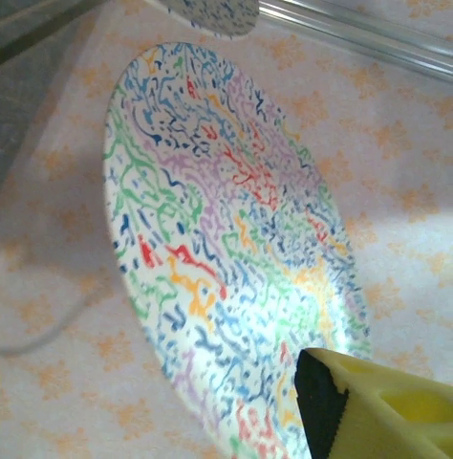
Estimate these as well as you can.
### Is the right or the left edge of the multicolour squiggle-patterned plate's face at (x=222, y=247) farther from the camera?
Right.

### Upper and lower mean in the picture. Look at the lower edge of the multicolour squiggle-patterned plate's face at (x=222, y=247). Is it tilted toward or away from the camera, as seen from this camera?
Toward.

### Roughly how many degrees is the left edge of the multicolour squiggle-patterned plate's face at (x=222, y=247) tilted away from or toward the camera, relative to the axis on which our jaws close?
Toward by 44°.

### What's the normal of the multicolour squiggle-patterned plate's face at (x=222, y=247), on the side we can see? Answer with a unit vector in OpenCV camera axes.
x=0.80, y=-0.31, z=-0.51

